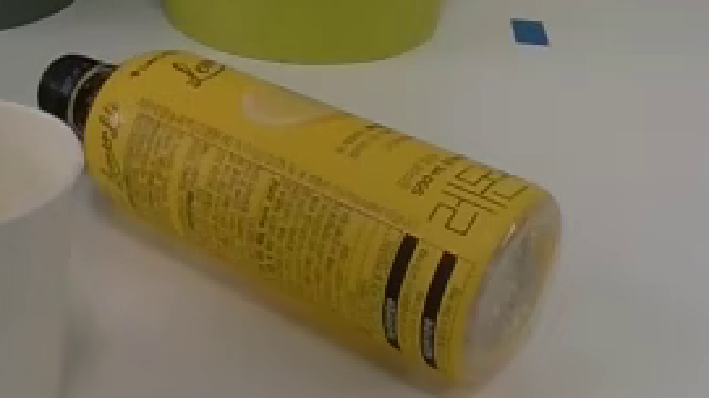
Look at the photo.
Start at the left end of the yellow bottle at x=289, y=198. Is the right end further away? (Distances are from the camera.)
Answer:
no
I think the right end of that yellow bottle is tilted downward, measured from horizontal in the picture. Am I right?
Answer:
yes
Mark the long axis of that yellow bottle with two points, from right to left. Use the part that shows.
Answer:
x=532, y=319 and x=43, y=76
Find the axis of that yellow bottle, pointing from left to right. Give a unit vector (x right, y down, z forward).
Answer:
[0.79, 0.37, -0.49]
